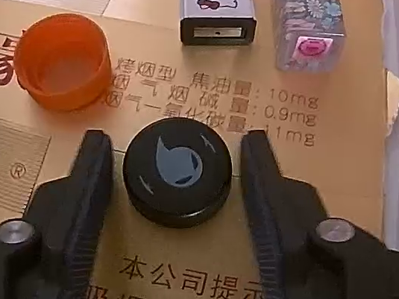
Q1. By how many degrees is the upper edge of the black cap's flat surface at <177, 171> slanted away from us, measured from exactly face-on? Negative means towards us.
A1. 15

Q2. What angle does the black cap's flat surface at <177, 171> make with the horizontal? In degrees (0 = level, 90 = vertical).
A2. 7°

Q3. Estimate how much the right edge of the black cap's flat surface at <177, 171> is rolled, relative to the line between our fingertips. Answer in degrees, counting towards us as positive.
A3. 1

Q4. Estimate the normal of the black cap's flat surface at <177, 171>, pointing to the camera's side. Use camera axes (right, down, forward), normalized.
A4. x=0.03, y=-0.30, z=-0.95

